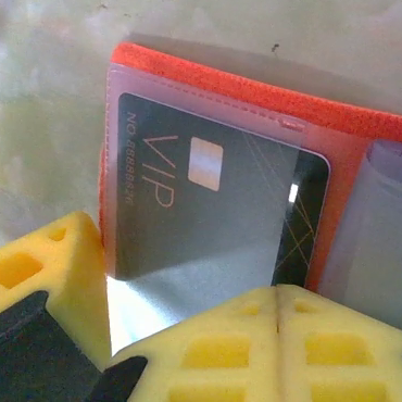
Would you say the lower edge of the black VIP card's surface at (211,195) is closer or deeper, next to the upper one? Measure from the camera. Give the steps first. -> Normal (right, down, forward): (-0.58, 0.38, -0.71)
Result: Deeper.
